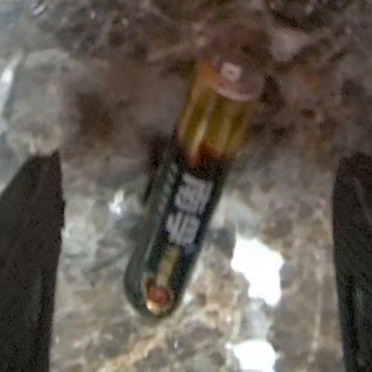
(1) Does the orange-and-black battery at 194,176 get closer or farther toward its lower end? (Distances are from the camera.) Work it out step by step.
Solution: Ends: lower 143,314; upper 237,57
Axis, upper to lower (right, down, forward): [-0.33, 0.76, 0.56]
Result: farther
